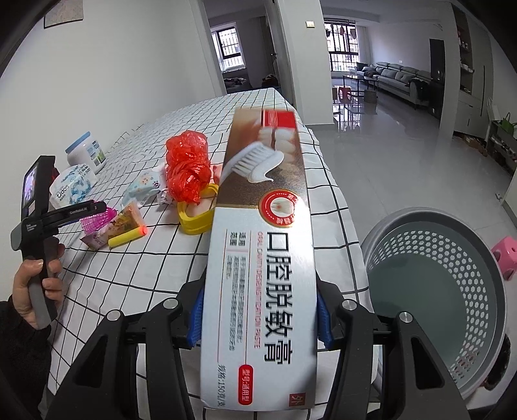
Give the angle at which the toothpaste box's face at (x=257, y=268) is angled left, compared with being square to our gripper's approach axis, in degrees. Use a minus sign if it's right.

-1

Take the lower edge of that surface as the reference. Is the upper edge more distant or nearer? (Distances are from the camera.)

more distant

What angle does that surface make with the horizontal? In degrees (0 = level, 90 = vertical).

20°

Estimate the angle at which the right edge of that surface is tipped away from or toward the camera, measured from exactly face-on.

0°

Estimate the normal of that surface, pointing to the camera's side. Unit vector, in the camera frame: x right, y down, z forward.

(0.01, -0.50, -0.87)

